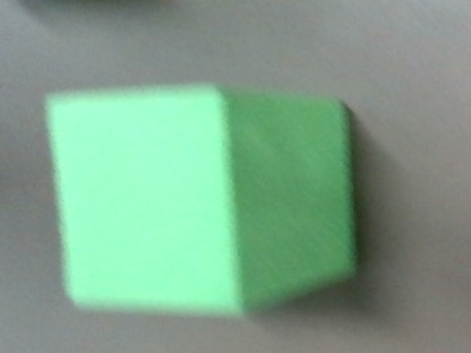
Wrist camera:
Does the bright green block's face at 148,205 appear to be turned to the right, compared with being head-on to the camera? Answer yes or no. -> No
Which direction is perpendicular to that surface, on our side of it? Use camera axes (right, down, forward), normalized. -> [-0.60, 0.05, -0.80]
